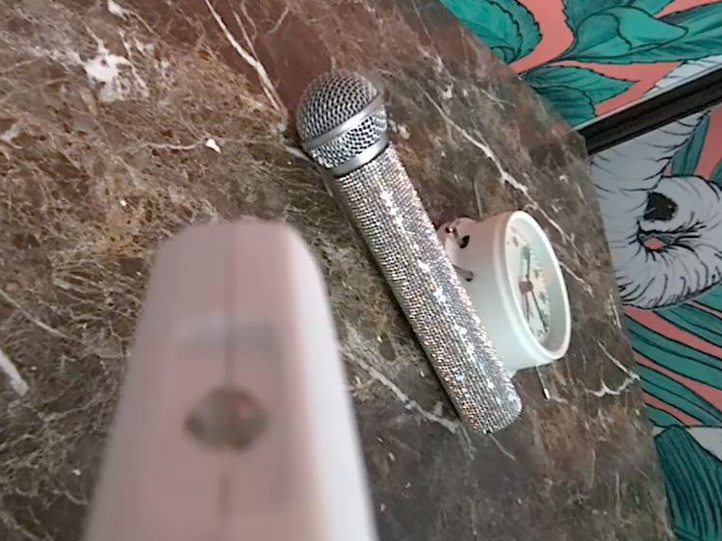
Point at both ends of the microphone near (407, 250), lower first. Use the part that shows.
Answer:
(502, 428) and (316, 79)
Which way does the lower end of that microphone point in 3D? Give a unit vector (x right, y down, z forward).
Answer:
[0.48, 0.80, 0.35]
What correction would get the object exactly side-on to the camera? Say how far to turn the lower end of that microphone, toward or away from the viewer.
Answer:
turn it 23° toward the viewer
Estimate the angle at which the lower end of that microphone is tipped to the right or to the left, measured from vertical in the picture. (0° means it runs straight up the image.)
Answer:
28° to the right
